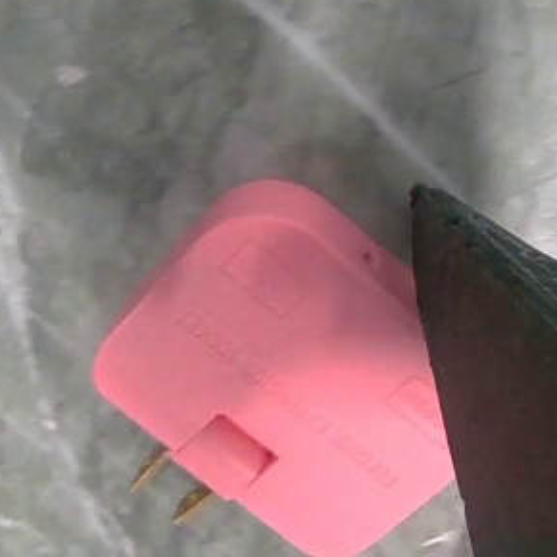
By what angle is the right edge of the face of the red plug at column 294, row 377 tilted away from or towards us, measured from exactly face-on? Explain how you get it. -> Normal (right, down, forward): (-0.08, 0.50, -0.86)
Result: Towards us by 5 degrees
